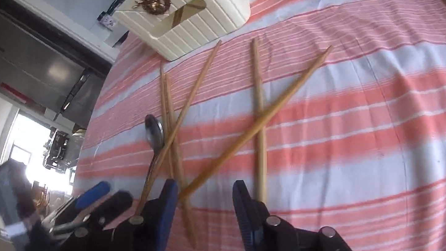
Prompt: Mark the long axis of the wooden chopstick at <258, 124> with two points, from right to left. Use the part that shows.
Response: <331, 46> and <178, 199>

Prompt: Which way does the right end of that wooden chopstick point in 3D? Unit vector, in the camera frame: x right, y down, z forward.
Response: [0.70, -0.70, -0.11]

